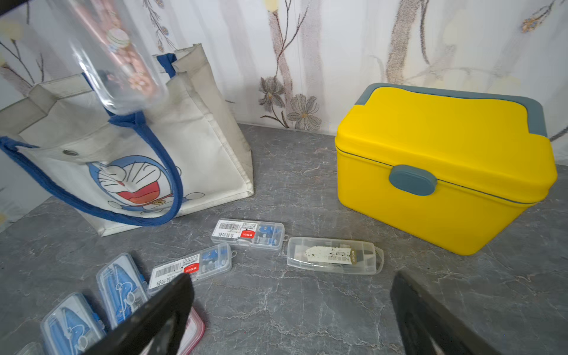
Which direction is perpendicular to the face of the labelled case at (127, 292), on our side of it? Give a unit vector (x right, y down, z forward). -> (-0.16, -0.70, -0.69)
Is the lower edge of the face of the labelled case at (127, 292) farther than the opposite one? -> no
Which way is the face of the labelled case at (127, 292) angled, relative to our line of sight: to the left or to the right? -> left
